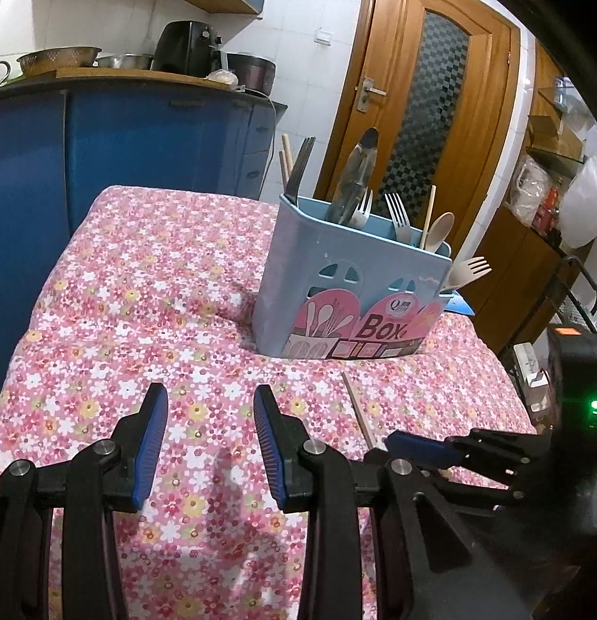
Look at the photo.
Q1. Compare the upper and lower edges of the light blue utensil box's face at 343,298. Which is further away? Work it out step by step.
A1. Normal (right, down, forward): (0.21, 0.60, -0.77)
Result: the lower edge

